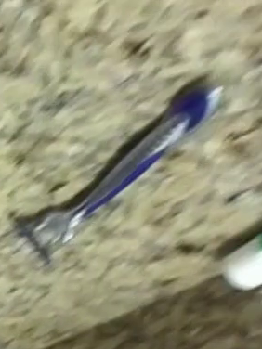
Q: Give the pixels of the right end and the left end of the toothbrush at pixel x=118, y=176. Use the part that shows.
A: x=219, y=87 and x=33, y=252
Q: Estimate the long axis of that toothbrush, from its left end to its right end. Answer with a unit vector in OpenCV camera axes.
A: x=0.58, y=-0.58, z=-0.58
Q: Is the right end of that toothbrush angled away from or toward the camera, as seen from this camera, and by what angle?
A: toward the camera by 36 deg
